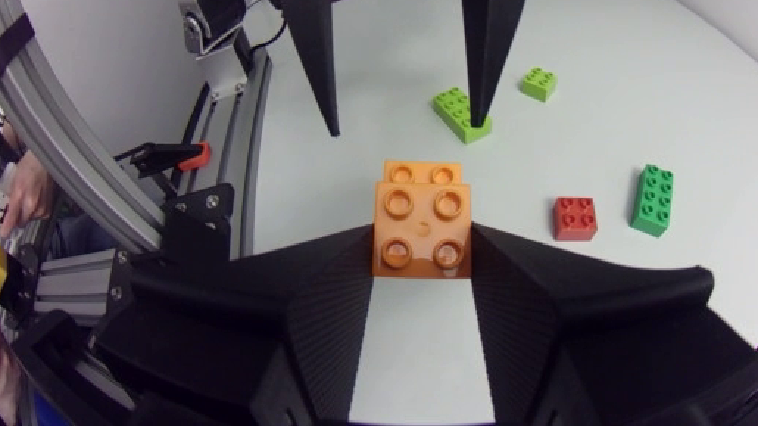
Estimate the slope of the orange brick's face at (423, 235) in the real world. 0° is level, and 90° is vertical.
26 degrees

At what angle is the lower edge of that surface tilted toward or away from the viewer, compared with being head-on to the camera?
3 degrees toward

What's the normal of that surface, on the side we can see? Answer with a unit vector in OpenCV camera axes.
x=-0.10, y=-0.11, z=-0.99

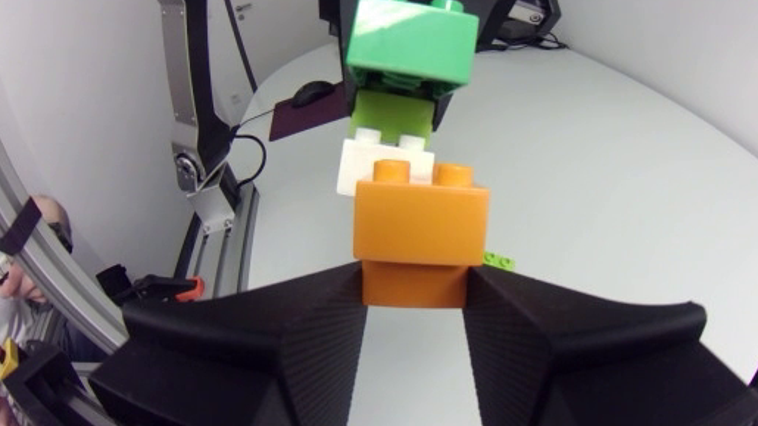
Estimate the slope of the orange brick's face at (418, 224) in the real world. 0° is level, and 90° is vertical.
57 degrees

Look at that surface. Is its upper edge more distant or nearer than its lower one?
nearer

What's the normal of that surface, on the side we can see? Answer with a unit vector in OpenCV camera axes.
x=-0.06, y=0.15, z=-0.99

